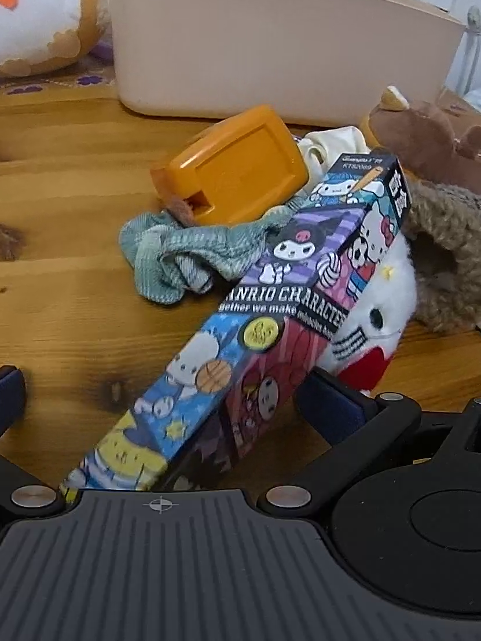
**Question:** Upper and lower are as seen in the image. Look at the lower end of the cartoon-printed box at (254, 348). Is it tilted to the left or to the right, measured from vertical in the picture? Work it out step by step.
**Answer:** Ends: lower (94, 522); upper (394, 156)
Result: Left.

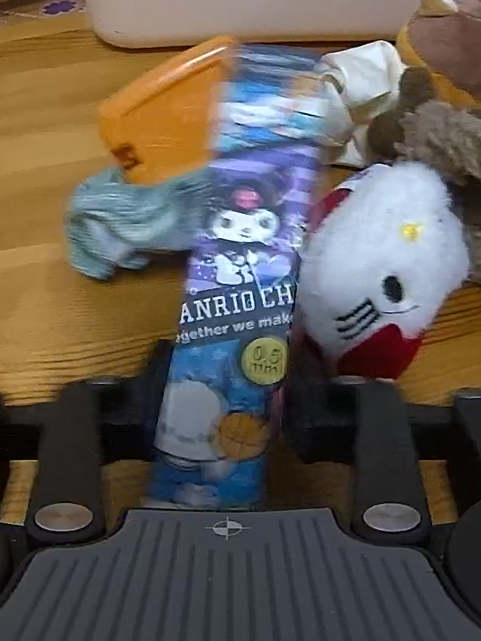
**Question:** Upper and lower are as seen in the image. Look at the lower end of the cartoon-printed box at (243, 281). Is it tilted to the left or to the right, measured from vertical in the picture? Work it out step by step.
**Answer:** Ends: lower (198, 513); upper (285, 46)
Result: Left.

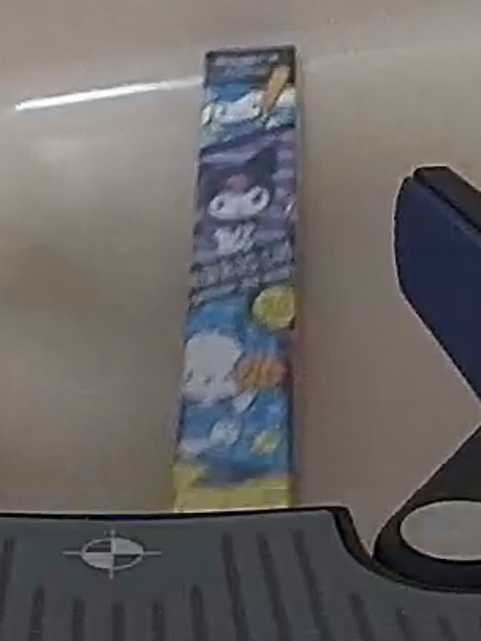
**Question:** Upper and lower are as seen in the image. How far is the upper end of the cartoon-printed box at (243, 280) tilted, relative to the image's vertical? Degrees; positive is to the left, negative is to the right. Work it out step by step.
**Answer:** Ends: upper (252, 45); lower (229, 512)
Result: -3

